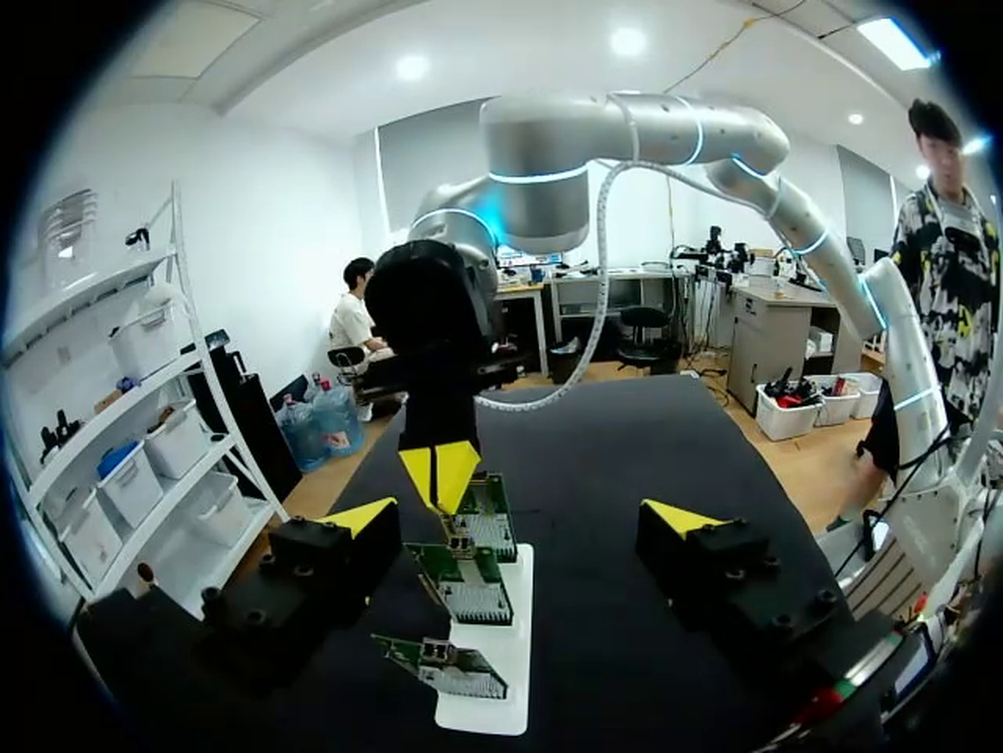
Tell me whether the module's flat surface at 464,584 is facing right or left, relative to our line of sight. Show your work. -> Normal (right, down, forward): (-0.08, 0.34, -0.94)
Result: Left
